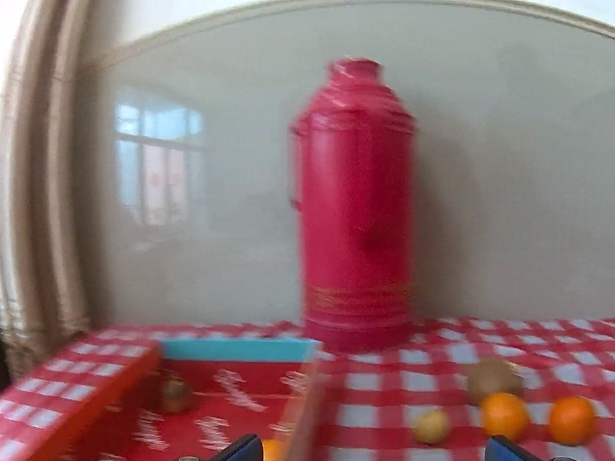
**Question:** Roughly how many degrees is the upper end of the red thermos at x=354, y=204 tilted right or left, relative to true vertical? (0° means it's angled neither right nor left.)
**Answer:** right by 1°

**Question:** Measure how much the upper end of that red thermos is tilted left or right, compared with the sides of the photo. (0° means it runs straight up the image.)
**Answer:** right by 1°

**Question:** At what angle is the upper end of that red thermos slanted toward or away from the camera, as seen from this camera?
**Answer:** toward the camera by 3°

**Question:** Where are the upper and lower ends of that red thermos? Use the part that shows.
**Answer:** x=357, y=58 and x=354, y=352

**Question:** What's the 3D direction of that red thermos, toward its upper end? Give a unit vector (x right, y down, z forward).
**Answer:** x=-0.03, y=-0.99, z=-0.11

